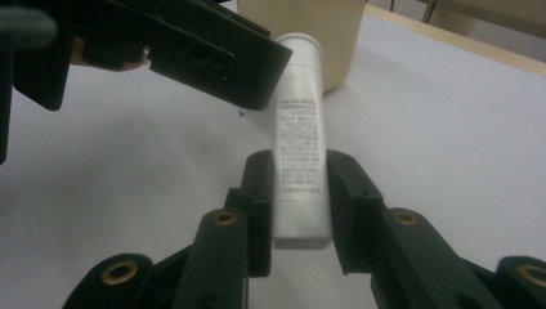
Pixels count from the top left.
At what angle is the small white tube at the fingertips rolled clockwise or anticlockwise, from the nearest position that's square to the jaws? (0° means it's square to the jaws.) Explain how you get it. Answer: Ends: upper 299,33; lower 299,248
Axis, lower to upper (right, down, forward): x=0.04, y=-0.91, z=0.42
Fingers: x=-0.01, y=-0.31, z=0.95
Result: 3 degrees clockwise
